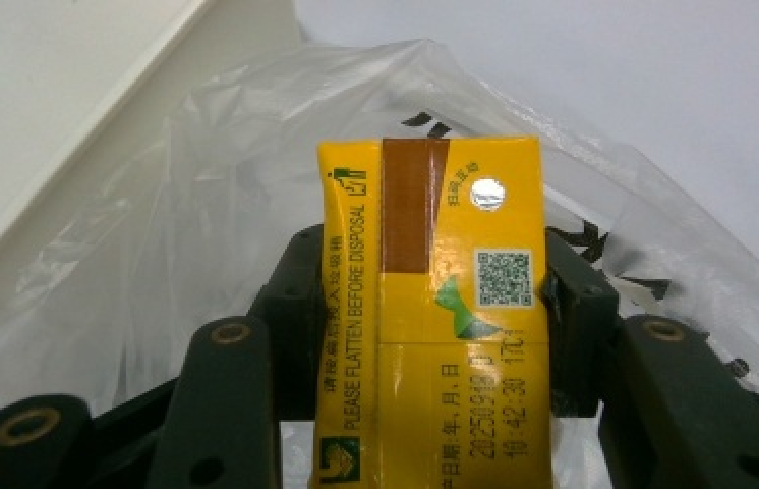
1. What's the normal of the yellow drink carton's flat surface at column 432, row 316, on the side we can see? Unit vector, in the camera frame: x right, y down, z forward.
x=-0.08, y=-0.23, z=-0.97
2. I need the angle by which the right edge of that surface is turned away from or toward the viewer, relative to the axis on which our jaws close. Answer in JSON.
{"direction": "toward", "degrees": 3}
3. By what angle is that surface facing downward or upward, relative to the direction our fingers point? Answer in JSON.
{"direction": "up", "degrees": 32}
